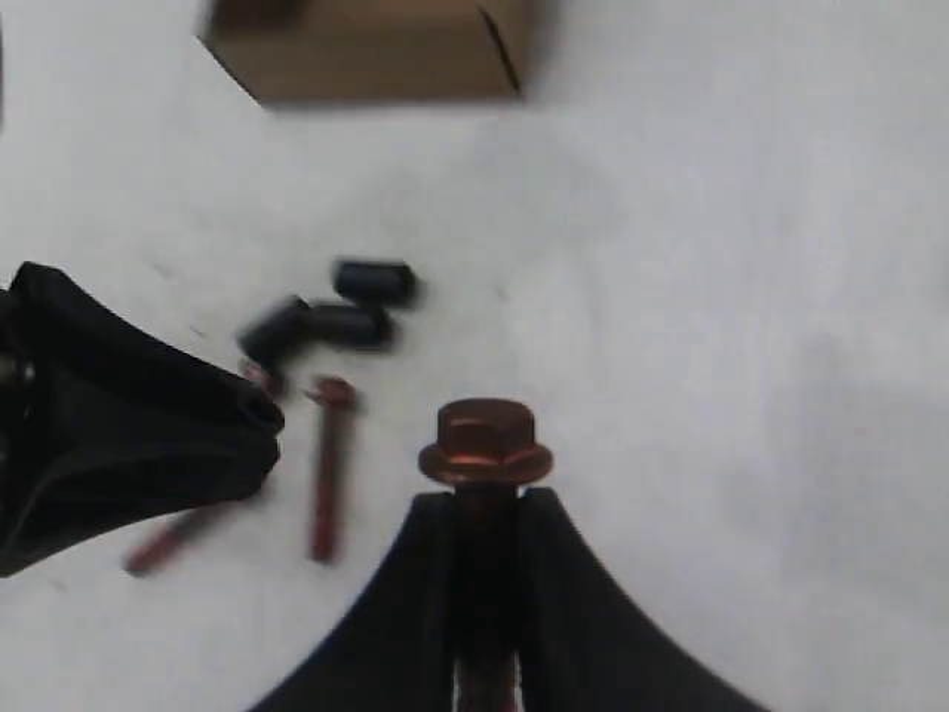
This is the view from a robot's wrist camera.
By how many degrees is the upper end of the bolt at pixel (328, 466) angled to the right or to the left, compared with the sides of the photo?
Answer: 5 degrees to the right
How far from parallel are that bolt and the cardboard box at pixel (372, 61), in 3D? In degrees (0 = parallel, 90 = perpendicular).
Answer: 81 degrees
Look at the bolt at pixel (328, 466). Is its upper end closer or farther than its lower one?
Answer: farther
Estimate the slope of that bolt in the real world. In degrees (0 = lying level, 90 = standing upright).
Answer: 2 degrees
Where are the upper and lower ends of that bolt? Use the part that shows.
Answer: (336, 377) and (320, 561)
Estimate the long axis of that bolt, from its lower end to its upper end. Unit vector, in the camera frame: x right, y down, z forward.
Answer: x=0.02, y=-0.95, z=0.30
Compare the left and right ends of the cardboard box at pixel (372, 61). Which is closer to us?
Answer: the right end
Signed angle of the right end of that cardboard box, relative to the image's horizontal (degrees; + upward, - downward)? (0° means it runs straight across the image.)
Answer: 1
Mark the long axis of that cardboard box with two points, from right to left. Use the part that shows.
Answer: (528, 57) and (207, 63)
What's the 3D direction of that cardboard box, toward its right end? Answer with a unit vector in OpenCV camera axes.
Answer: x=0.95, y=0.09, z=-0.29
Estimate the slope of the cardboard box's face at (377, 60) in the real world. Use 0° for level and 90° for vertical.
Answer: 84 degrees
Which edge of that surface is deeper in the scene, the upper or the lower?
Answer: the lower edge
